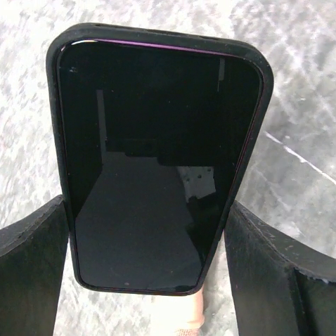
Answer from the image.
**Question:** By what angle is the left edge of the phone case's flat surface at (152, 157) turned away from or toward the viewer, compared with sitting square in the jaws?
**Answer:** 1° toward

